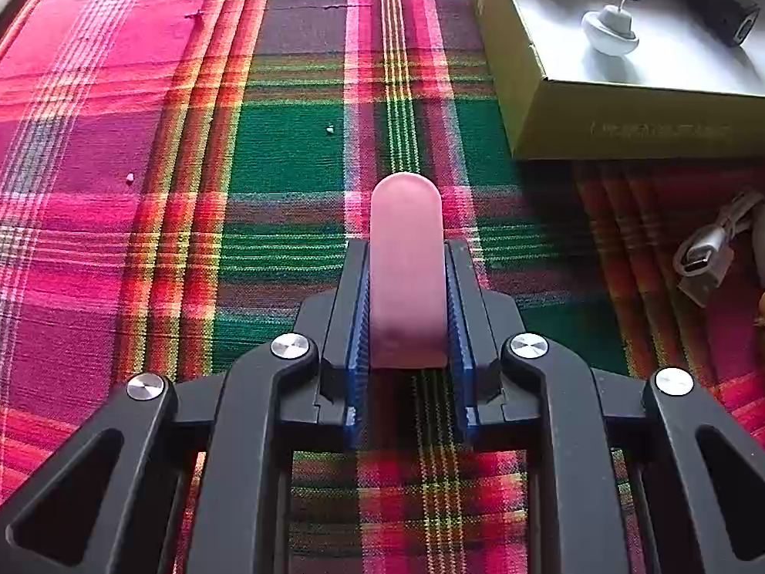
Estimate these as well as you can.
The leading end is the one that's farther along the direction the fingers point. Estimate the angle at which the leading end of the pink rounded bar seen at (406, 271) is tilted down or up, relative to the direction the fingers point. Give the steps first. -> Ends: upper (407, 173); lower (404, 369)
Axis, lower to upper (right, down, forward): [0.02, -1.00, 0.03]
Fingers: [0.03, -0.56, 0.83]
Result: up by 55 degrees
